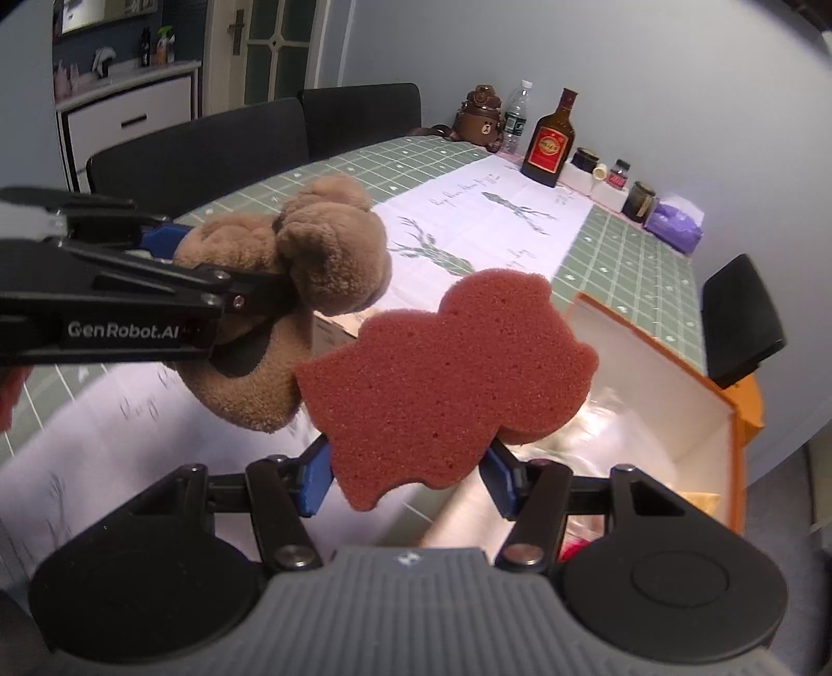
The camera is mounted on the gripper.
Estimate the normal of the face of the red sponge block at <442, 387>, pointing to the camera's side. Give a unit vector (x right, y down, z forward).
(-0.01, -0.43, -0.90)
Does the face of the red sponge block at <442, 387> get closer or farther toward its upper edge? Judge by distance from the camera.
Farther.
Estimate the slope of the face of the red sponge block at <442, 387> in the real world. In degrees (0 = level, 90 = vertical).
22°.
